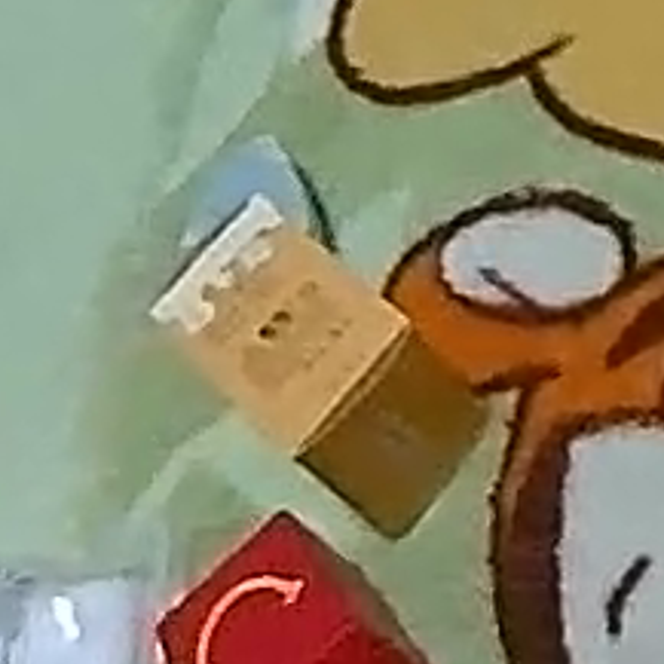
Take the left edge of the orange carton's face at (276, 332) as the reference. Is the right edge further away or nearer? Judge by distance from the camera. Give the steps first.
Normal (right, down, forward): x=-0.49, y=-0.53, z=-0.69
Result: Nearer
